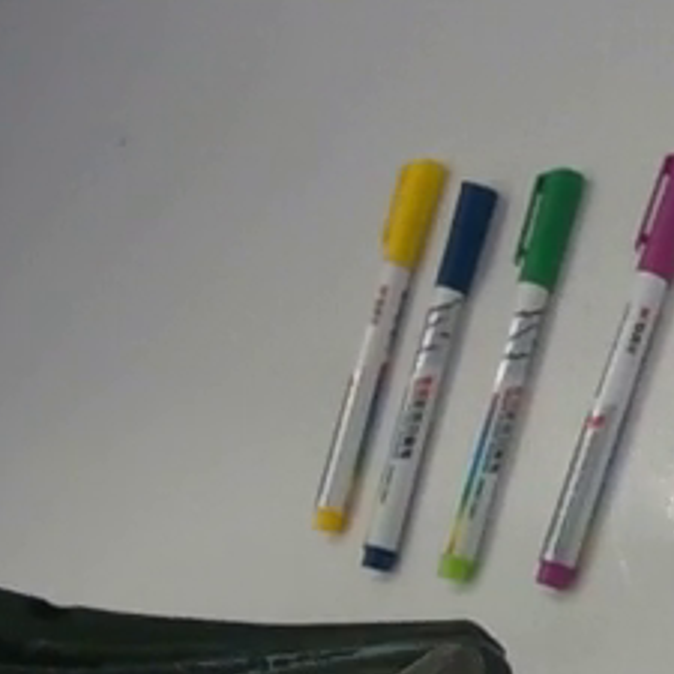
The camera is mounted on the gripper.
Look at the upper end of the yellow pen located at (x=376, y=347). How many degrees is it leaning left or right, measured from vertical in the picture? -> Right by 15°.
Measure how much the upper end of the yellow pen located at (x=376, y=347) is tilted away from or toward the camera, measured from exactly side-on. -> Away from the camera by 13°.
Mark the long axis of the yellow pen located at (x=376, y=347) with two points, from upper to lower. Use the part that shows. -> (x=428, y=160) and (x=325, y=531)
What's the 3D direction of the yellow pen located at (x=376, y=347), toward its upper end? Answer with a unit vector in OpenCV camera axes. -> [0.27, -0.94, 0.21]
